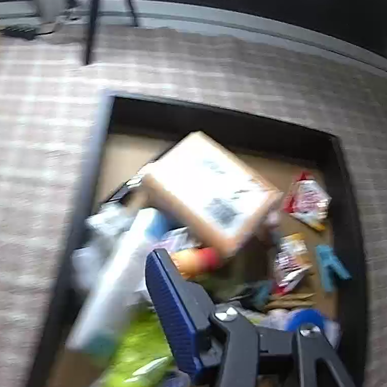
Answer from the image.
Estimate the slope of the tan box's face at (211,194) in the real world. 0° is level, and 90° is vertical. 7 degrees
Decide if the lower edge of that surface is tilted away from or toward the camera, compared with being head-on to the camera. toward
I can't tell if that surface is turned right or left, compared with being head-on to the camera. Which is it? right
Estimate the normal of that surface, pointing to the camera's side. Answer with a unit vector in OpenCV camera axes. [0.14, -0.50, -0.85]
